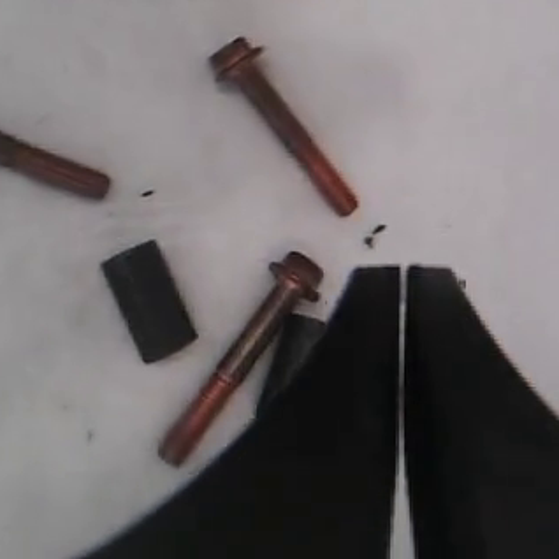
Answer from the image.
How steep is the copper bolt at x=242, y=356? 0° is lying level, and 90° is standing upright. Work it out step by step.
Ends: upper x=310, y=260; lower x=167, y=462
Axis, lower to upper (right, down, forward): [0.58, -0.80, 0.18]
Up: [0.34, -0.11, -0.93]
Result: 7 degrees
